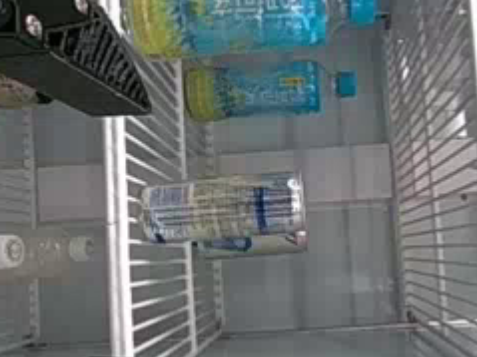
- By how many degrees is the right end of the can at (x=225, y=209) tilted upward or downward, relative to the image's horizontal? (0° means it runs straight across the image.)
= Up by 4°.
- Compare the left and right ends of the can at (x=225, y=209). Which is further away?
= Left.
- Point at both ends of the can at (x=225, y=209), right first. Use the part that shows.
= (x=304, y=203) and (x=140, y=215)
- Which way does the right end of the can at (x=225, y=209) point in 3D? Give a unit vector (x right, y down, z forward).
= [0.99, -0.08, -0.13]
